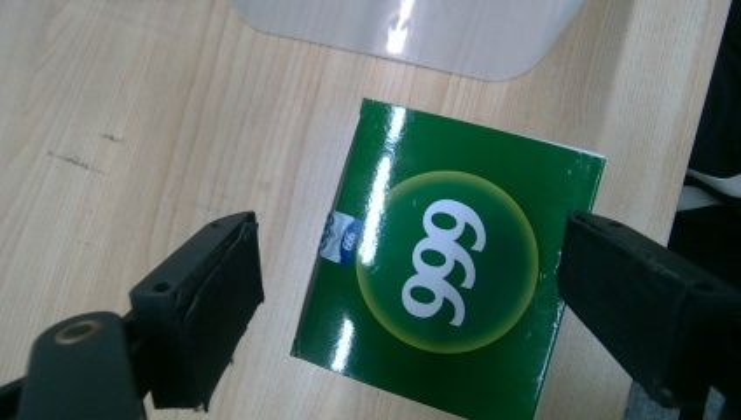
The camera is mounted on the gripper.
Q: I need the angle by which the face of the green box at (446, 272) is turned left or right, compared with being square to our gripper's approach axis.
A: left by 7 deg
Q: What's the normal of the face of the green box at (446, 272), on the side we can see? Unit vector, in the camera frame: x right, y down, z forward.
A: x=-0.12, y=-0.06, z=-0.99
